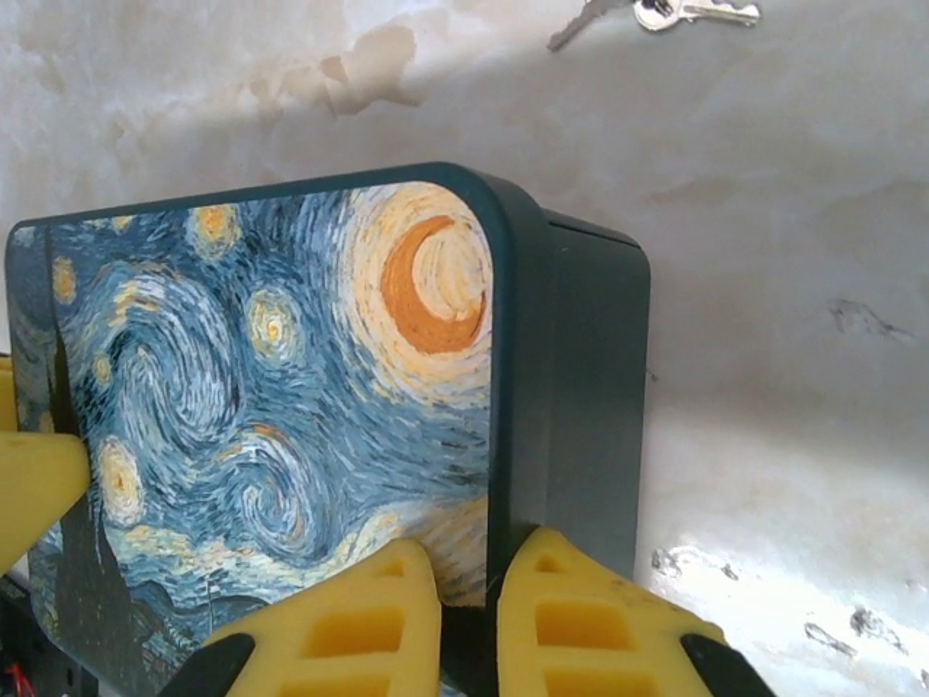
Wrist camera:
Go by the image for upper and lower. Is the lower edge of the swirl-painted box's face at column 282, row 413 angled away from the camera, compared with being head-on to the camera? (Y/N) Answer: Y
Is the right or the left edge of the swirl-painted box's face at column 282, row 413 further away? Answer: the left edge
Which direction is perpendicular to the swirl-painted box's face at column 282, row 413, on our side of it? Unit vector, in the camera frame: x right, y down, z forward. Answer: (-0.54, 0.08, -0.84)
